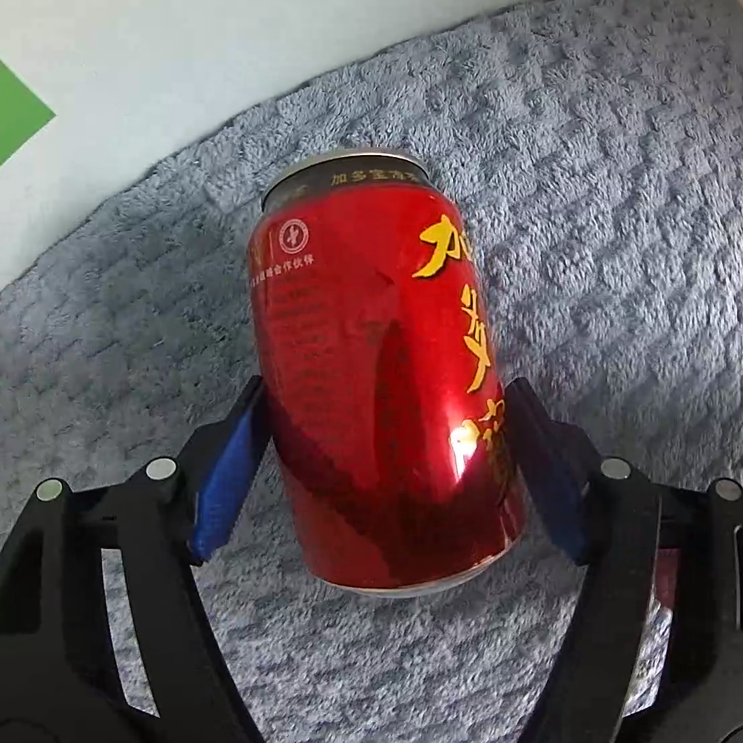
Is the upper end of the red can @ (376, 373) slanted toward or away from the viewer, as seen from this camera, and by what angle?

0 degrees

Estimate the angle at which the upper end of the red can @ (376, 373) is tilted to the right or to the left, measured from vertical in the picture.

to the left by 12 degrees

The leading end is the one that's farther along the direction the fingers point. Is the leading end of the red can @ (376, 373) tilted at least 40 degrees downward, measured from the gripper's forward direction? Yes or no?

no

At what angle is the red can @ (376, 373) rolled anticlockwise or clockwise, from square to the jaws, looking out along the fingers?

anticlockwise by 14 degrees

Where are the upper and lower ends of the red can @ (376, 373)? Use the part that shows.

(332, 155) and (425, 587)

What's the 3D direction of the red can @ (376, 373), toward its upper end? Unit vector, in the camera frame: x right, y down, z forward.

(-0.20, -0.98, 0.01)

